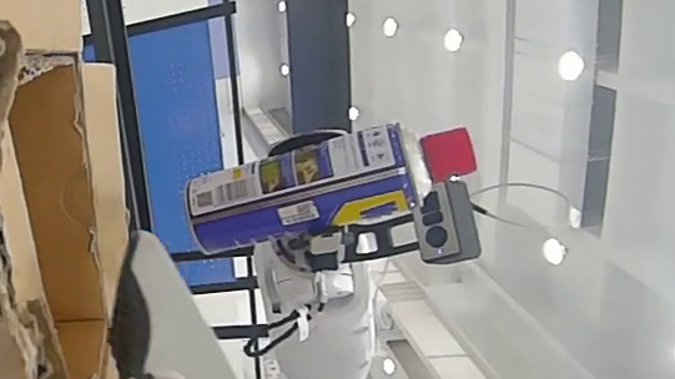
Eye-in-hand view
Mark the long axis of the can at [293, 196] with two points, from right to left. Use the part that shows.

[412, 167] and [189, 221]

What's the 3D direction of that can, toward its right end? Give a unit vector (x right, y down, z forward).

[0.97, -0.24, -0.09]

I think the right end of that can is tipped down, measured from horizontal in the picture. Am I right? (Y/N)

N

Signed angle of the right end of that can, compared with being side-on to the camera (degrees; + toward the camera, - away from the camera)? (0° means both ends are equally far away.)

9

